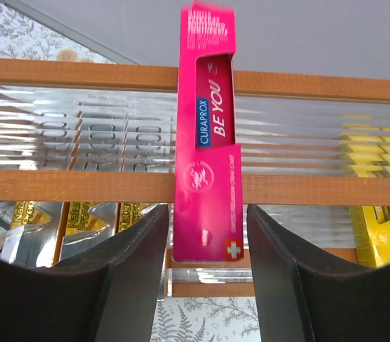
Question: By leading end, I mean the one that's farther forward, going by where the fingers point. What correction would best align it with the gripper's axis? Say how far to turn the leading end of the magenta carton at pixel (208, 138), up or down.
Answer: turn it 20 degrees down

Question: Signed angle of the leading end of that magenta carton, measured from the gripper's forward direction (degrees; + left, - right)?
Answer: 1

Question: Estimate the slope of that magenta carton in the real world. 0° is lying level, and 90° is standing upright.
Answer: 0 degrees

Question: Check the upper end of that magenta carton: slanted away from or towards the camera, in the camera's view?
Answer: away

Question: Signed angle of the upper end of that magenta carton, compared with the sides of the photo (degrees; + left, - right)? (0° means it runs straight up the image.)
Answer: 1

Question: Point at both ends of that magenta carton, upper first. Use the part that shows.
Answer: (205, 3) and (210, 260)

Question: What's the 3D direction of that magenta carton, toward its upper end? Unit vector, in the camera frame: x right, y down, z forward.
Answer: x=0.00, y=-0.94, z=0.35

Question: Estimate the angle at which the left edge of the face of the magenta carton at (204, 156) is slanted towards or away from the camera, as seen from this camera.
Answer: 7 degrees towards

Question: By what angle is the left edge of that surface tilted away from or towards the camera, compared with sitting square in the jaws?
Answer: 8 degrees towards

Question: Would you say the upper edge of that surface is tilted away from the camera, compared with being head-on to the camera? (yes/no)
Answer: yes

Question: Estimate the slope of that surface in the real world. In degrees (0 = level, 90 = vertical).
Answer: 3 degrees

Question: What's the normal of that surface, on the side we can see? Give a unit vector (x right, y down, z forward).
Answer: x=0.08, y=-0.33, z=-0.94

